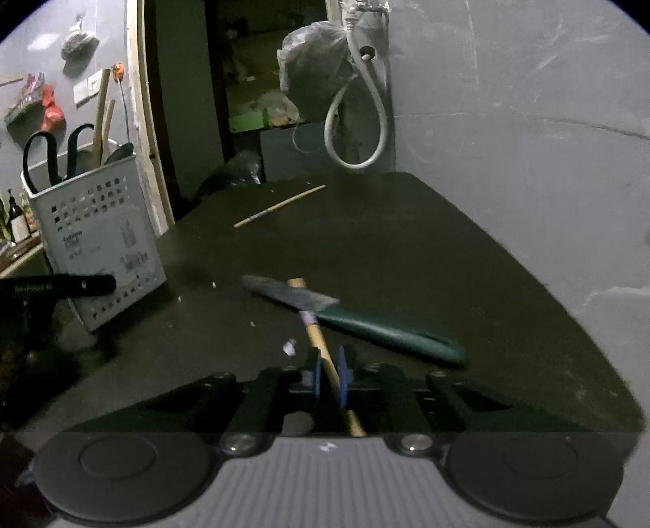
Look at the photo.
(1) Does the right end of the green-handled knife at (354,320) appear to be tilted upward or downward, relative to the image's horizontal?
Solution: down
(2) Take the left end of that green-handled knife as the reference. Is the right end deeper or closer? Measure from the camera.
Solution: closer
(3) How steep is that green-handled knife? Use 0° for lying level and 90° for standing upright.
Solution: 1 degree
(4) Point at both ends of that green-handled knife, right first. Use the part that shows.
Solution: (466,361) and (242,277)
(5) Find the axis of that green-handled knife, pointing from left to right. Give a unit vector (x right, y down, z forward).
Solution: (0.77, 0.20, -0.61)
